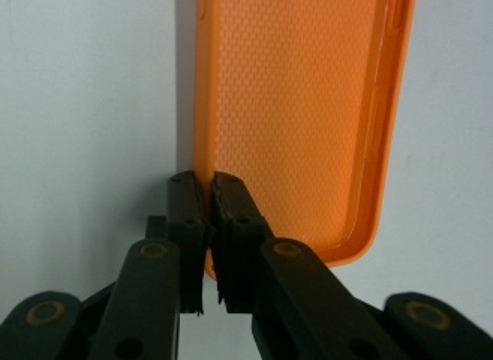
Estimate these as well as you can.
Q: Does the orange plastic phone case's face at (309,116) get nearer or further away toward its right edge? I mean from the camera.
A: Further away.
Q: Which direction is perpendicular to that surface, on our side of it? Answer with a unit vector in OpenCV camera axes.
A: [0.46, 0.17, -0.87]
